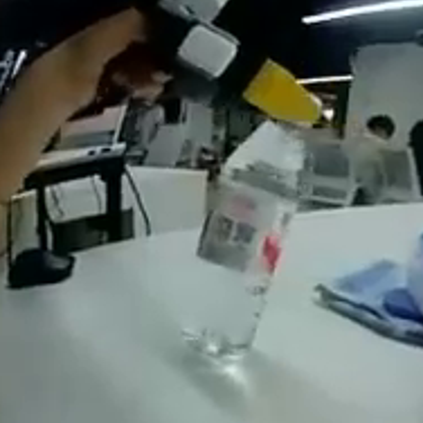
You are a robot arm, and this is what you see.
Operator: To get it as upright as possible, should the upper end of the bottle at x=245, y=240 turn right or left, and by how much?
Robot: Turn it 13 deg left
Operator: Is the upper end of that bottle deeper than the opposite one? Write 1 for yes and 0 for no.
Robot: 0
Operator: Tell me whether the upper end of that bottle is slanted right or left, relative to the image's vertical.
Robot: Right
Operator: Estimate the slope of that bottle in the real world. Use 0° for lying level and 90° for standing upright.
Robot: 77 deg
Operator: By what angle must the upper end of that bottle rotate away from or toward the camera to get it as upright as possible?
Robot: Turn it 1 deg away from the camera
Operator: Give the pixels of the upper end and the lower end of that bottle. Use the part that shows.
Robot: x=280, y=124 and x=221, y=359
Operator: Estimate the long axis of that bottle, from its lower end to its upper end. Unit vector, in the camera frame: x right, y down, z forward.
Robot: x=0.22, y=-0.96, z=-0.17
